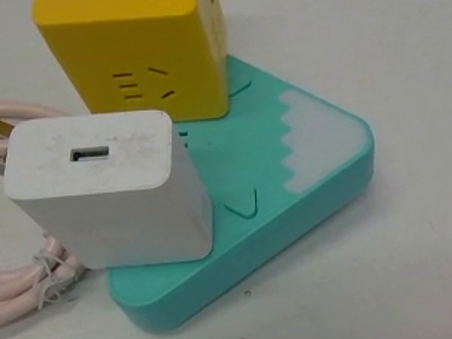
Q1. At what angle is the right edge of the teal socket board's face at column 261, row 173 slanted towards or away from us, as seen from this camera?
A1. 6 degrees towards us

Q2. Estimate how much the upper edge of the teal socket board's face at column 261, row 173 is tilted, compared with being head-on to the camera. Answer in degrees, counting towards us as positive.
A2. -34

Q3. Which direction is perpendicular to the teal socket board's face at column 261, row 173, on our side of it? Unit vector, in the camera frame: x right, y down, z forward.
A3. x=-0.13, y=-0.56, z=-0.82

